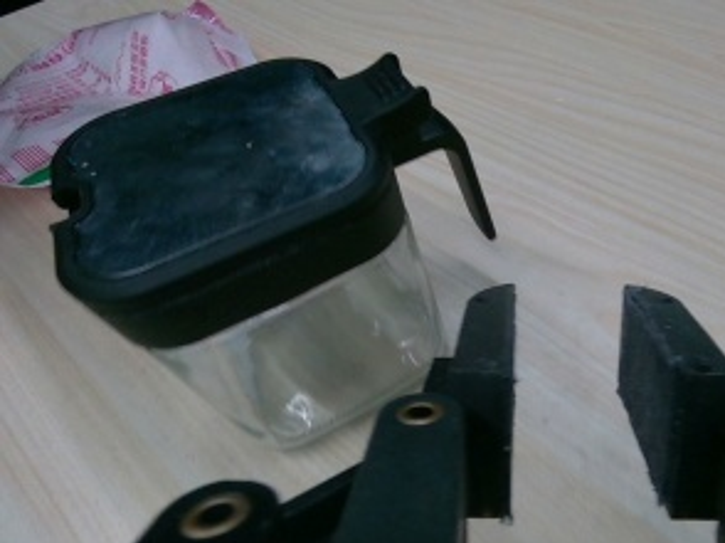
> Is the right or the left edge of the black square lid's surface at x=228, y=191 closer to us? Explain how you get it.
Normal (right, down, forward): (-0.27, -0.61, -0.74)
Result: right
